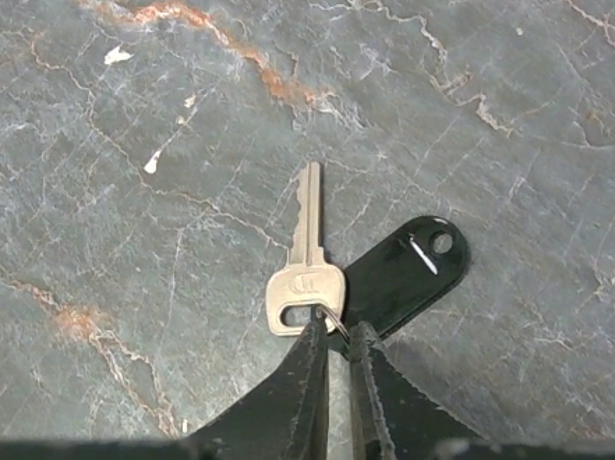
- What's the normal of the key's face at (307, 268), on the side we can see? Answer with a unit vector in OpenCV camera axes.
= x=-0.36, y=-0.35, z=-0.86
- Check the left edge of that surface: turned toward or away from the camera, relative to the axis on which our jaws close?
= away
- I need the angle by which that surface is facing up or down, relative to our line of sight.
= up by 18°
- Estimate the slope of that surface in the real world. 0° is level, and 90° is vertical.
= 5°
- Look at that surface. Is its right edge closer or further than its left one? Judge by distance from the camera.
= closer
